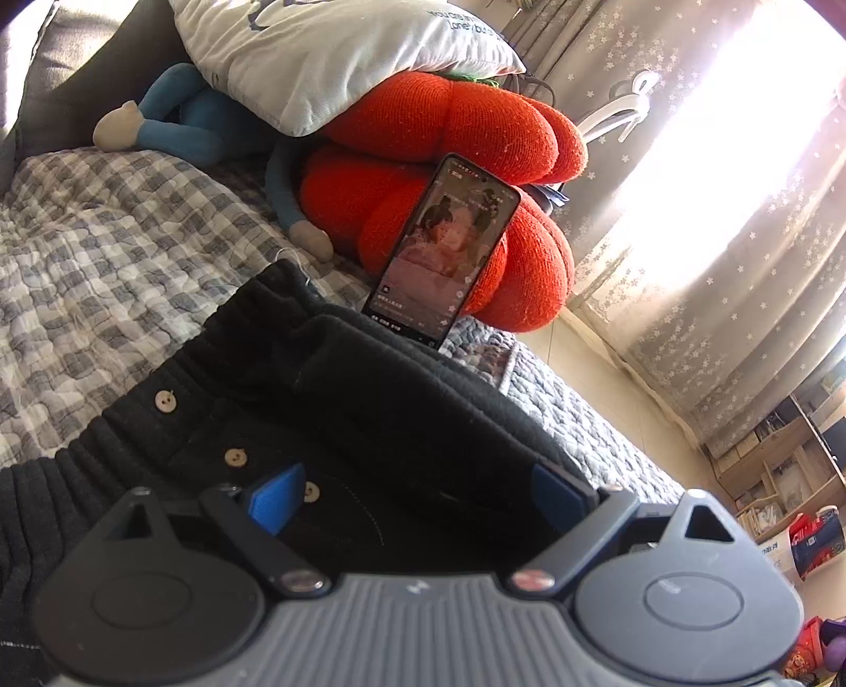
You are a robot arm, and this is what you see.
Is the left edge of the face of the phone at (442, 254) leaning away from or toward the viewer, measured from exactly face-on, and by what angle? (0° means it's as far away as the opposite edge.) Toward by 12°
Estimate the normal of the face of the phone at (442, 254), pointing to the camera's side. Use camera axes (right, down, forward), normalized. [0.15, 0.30, -0.94]
